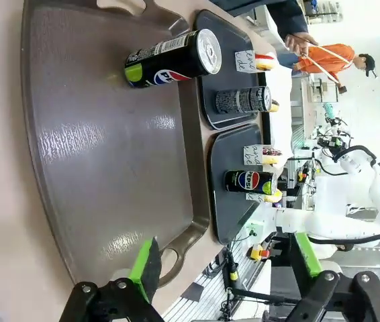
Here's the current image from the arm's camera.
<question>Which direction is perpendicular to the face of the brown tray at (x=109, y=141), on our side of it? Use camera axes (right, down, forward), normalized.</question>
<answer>(0.83, 0.02, -0.56)</answer>
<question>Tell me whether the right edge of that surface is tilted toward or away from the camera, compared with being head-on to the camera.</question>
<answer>Away.</answer>
